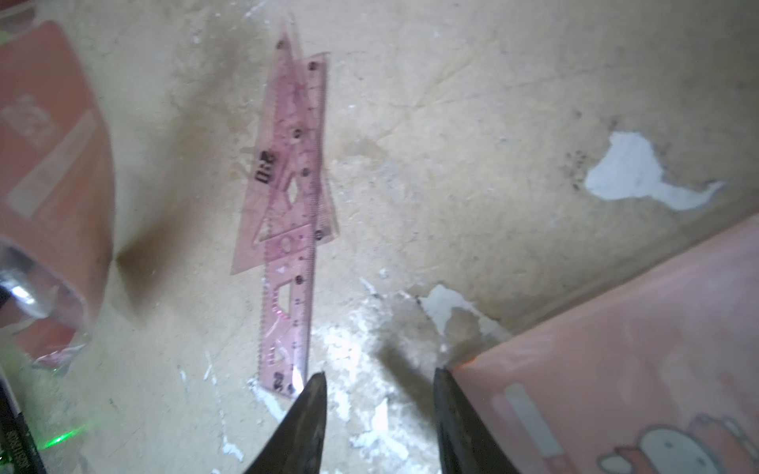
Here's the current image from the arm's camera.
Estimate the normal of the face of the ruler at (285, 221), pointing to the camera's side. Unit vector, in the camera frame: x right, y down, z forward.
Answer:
x=-0.39, y=-0.04, z=-0.92
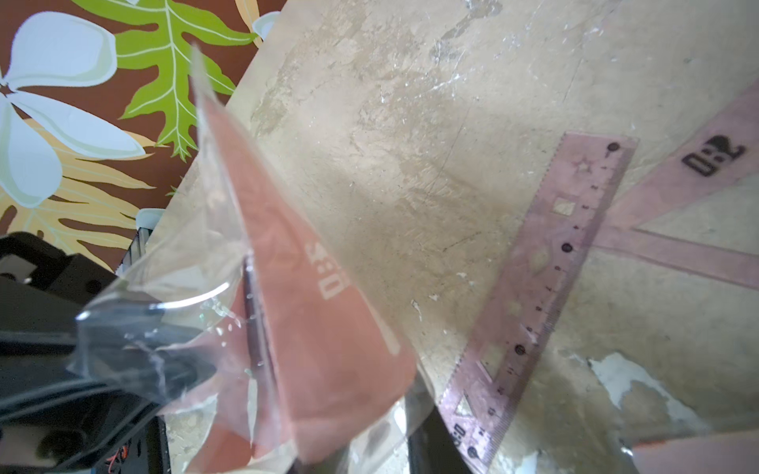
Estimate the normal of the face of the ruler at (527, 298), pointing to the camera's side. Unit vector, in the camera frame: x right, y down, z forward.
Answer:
x=-0.53, y=-0.29, z=-0.79
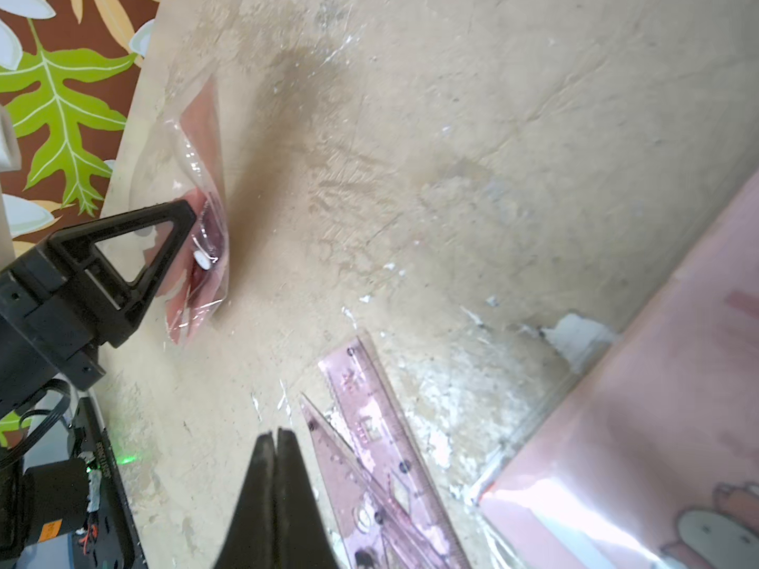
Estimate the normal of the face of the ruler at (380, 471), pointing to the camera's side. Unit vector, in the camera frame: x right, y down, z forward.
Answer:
x=-0.50, y=-0.08, z=-0.86
